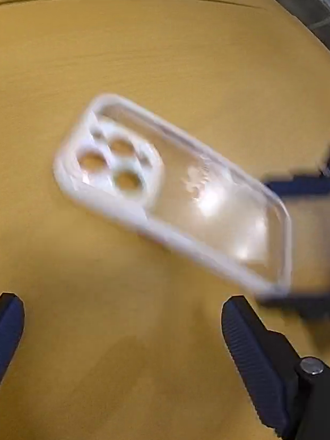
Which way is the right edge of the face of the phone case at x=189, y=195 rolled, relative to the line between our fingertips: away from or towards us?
Away.
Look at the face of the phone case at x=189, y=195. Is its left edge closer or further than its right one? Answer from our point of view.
Closer.
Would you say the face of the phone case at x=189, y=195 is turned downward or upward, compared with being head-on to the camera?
Up.
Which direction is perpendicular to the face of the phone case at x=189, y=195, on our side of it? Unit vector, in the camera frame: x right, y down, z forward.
x=0.51, y=-0.42, z=-0.75
